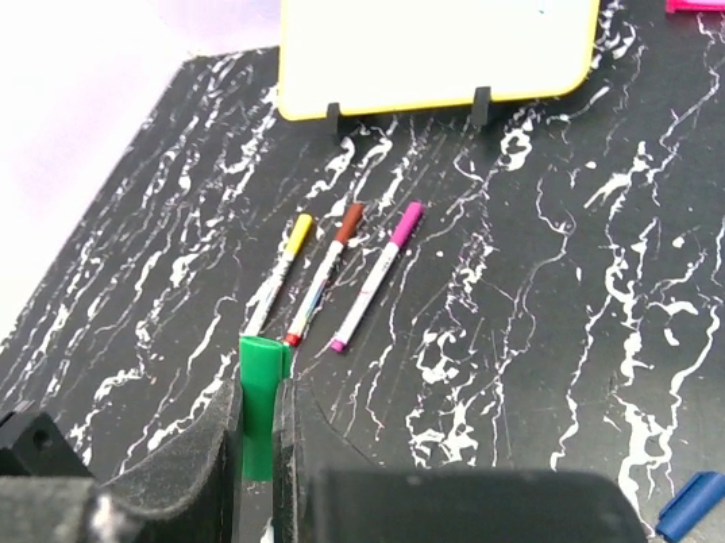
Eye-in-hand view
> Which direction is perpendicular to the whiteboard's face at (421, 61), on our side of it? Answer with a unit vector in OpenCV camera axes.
(-0.49, -0.04, -0.87)
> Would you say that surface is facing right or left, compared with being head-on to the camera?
left
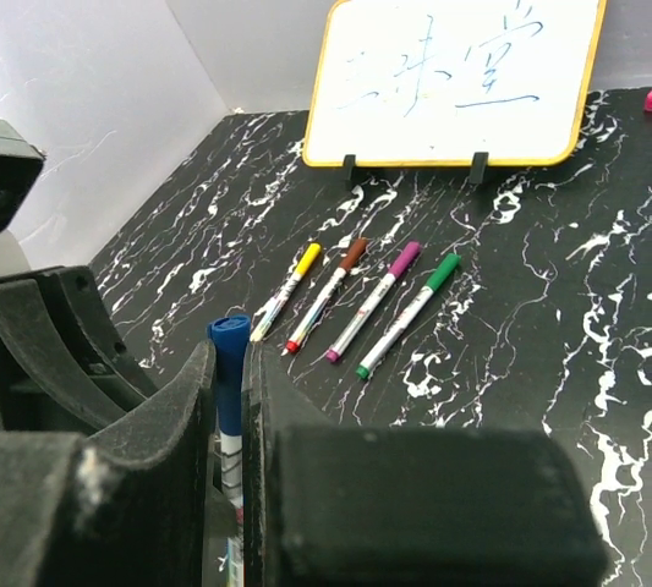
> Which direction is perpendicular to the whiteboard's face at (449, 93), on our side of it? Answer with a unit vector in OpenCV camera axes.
(-0.53, -0.12, -0.84)
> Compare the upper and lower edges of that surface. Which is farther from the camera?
the upper edge
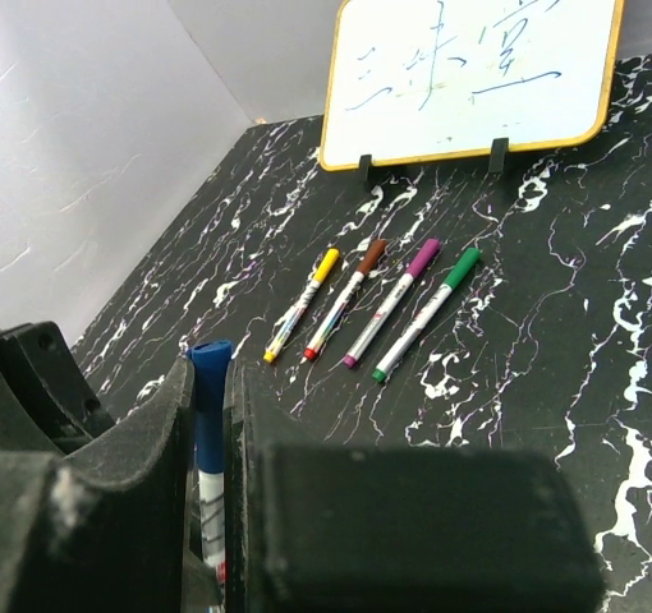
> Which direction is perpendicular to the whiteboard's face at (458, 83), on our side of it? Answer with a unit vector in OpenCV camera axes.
(-0.63, -0.09, -0.78)
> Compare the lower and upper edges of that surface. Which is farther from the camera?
the upper edge
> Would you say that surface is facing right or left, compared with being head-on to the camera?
left
